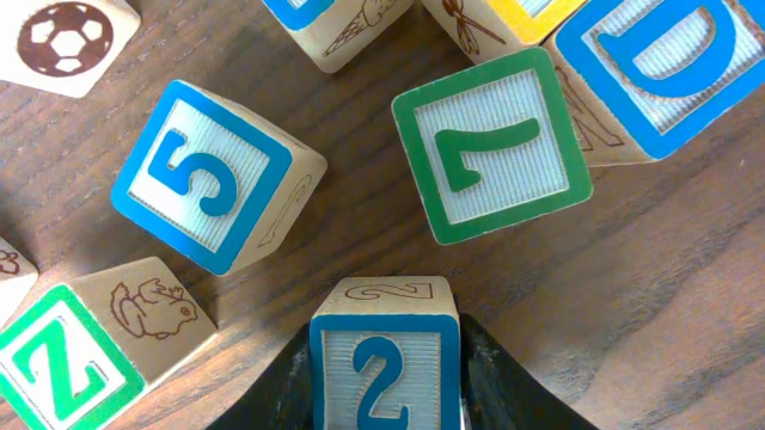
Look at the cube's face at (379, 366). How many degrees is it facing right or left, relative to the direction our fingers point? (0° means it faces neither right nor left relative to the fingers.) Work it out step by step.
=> Normal (right, down, forward): (-0.07, 0.07, -1.00)
Fingers: (0.00, -0.42, 0.91)
Result: 5° left
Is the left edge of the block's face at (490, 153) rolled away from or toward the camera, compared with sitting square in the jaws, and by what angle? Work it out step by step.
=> Normal (right, down, forward): (-0.08, 0.07, -0.99)
Line between the fingertips: (1.00, 0.01, 0.00)
Result: 5° away from the camera
